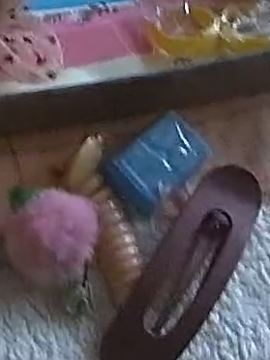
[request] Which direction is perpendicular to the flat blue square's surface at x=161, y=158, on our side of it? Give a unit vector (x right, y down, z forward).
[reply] x=0.28, y=-0.31, z=-0.91
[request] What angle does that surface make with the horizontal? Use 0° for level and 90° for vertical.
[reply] 9°.
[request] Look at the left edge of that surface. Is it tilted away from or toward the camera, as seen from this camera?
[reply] Toward.
